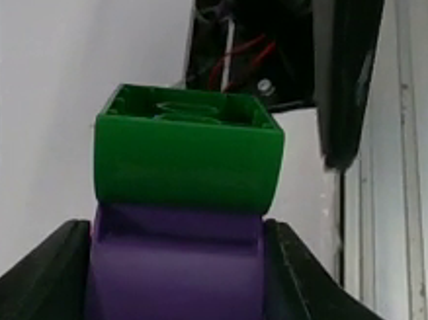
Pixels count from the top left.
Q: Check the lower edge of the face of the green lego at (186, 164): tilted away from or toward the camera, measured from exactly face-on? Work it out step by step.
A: Normal (right, down, forward): [-0.02, 0.48, -0.88]
Result: Away.
